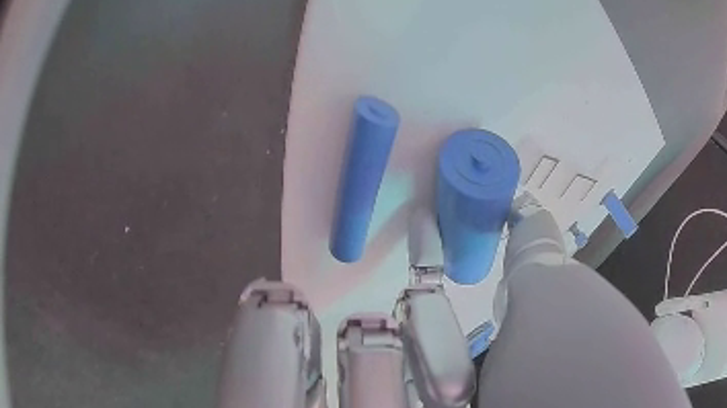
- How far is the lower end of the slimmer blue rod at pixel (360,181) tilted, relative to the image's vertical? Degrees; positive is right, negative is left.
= -12
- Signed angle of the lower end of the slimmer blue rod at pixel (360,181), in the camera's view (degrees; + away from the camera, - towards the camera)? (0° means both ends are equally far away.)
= 37
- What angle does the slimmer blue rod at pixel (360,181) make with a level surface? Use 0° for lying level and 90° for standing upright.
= 0 degrees
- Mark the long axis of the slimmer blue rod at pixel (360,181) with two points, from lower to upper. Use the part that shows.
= (345,262) and (380,100)
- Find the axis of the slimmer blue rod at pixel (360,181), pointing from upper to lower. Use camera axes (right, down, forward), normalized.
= (-0.20, 0.76, 0.62)
